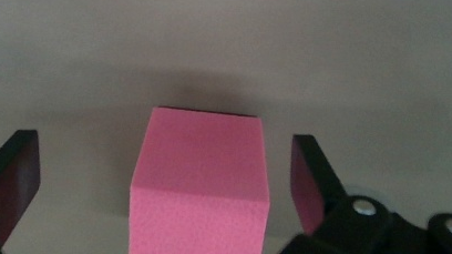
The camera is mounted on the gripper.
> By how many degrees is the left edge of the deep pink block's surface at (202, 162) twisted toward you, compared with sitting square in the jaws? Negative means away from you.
5
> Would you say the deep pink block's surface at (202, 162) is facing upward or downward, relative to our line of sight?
up
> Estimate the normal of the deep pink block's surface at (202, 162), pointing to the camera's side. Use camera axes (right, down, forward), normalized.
x=0.11, y=-0.81, z=-0.58
